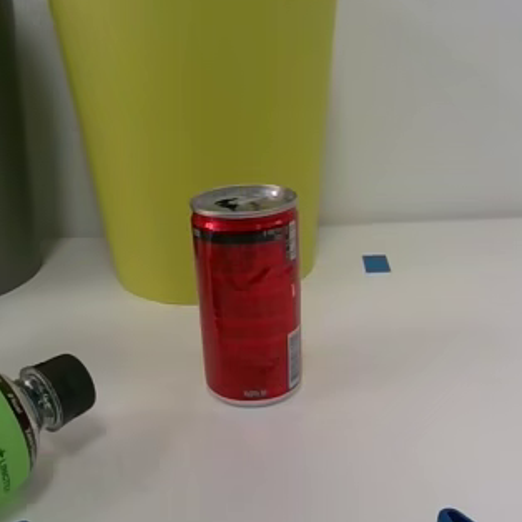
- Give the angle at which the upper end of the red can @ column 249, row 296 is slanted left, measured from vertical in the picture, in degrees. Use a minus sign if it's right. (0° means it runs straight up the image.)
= 3
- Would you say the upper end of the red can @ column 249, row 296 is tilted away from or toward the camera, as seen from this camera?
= Toward.
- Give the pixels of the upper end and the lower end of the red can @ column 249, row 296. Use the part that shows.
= column 244, row 185 and column 255, row 404
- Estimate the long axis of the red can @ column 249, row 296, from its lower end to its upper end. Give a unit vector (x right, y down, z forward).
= (-0.04, -0.93, -0.36)
